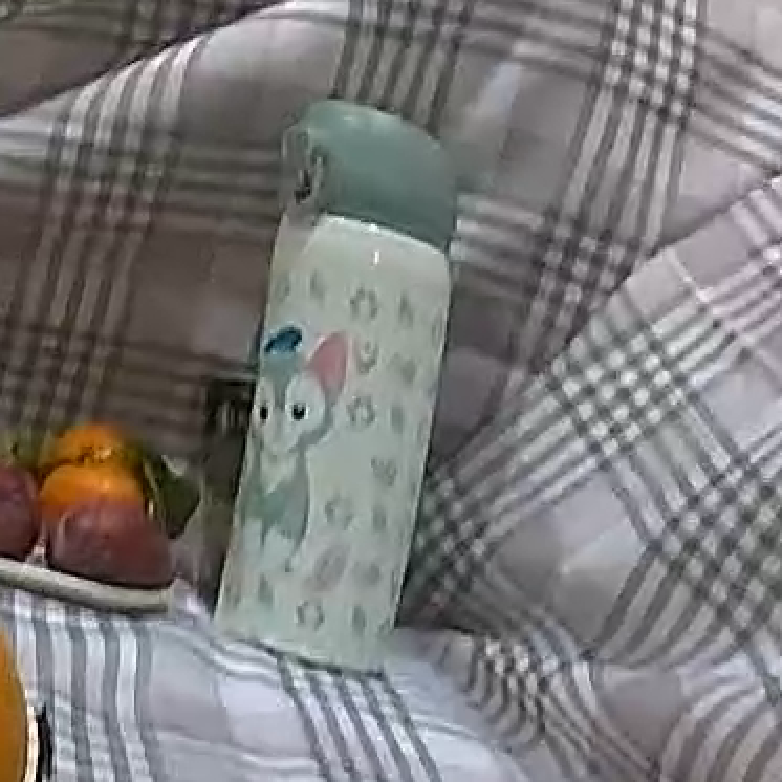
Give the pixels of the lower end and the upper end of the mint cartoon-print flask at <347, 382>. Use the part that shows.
<292, 653> and <383, 111>
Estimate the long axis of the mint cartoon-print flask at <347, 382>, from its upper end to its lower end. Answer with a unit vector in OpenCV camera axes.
(-0.24, 0.97, -0.07)
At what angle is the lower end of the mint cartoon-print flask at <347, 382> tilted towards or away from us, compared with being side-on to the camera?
4 degrees towards
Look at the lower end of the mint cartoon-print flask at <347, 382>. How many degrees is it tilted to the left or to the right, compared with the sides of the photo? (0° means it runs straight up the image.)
10 degrees left
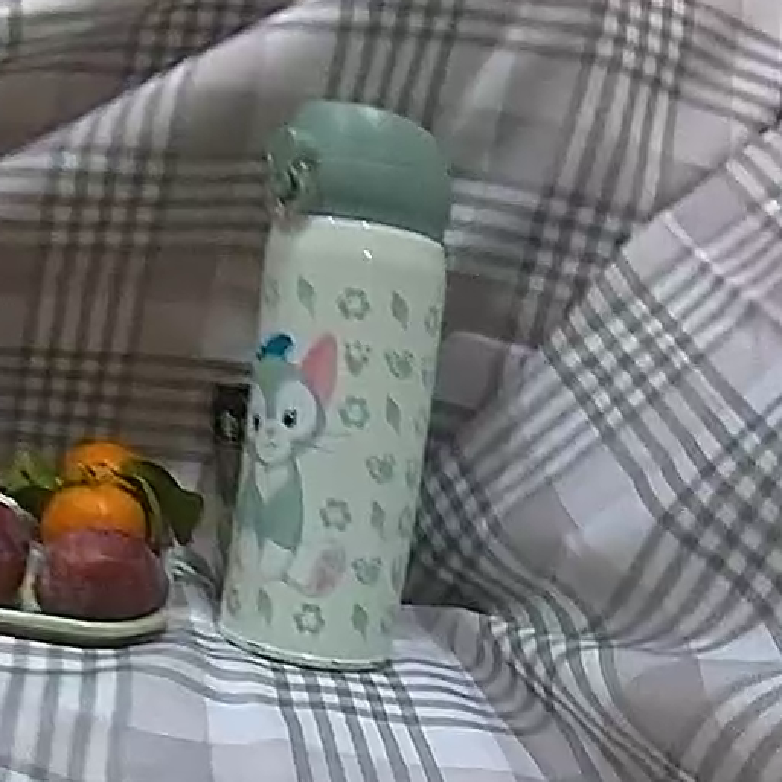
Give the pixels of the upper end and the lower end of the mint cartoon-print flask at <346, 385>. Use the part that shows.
<374, 105> and <302, 665>
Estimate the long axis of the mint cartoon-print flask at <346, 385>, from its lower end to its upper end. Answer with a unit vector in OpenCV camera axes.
(0.16, -0.99, 0.02)
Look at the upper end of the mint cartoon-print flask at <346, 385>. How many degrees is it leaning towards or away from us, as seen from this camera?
1 degree away
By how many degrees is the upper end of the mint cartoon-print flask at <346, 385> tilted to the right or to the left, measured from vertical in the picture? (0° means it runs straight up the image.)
7 degrees right
